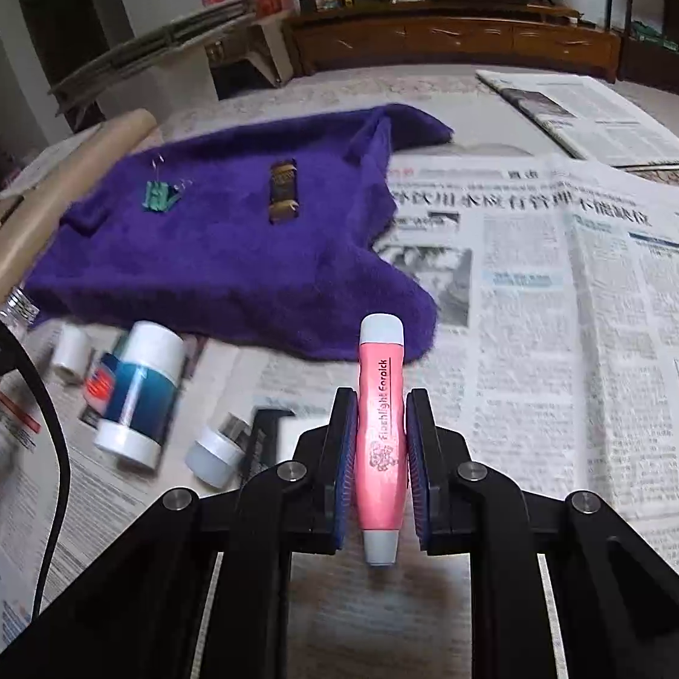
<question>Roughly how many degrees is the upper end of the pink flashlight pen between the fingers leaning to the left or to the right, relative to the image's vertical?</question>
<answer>to the right by 1°</answer>
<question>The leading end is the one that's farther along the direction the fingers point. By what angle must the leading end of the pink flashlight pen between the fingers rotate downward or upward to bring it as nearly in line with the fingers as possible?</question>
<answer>turn it downward by 45°</answer>
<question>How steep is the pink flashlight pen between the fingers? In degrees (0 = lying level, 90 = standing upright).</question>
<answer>7°</answer>
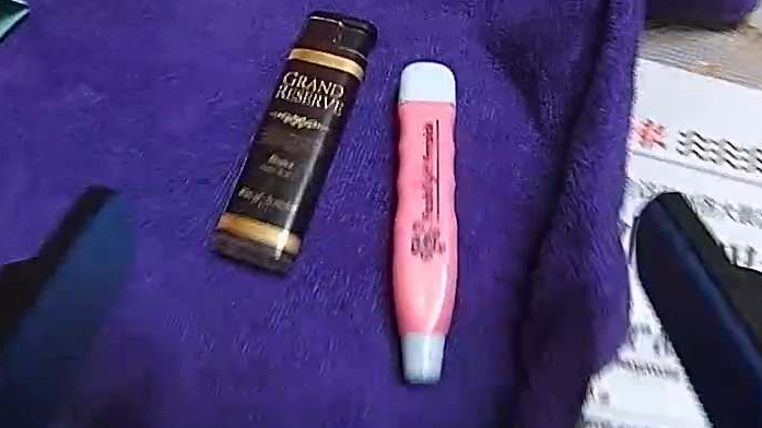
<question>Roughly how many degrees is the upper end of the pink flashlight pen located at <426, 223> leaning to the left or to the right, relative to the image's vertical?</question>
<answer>to the right by 1°</answer>
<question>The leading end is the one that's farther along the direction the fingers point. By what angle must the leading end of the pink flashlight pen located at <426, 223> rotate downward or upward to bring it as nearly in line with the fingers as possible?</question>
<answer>turn it downward by 39°</answer>
